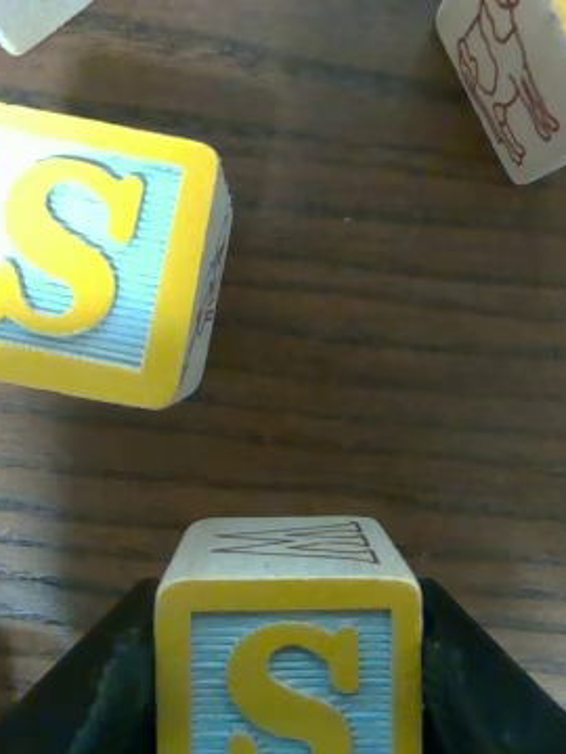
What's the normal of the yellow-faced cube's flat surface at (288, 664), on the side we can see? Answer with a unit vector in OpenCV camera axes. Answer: (0.02, -0.06, -1.00)
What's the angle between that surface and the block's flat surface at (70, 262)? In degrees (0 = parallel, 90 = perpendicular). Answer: 5 degrees
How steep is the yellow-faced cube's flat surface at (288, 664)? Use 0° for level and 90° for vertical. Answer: 5 degrees
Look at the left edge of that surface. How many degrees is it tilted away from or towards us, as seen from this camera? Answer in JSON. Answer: {"direction": "towards", "degrees": 1}
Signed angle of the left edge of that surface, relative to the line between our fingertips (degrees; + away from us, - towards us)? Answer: 0
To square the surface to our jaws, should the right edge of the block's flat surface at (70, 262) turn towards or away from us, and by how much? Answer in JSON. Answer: {"turn": "towards", "degrees": 1}
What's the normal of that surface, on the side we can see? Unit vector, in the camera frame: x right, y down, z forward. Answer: (0.02, 0.02, -1.00)
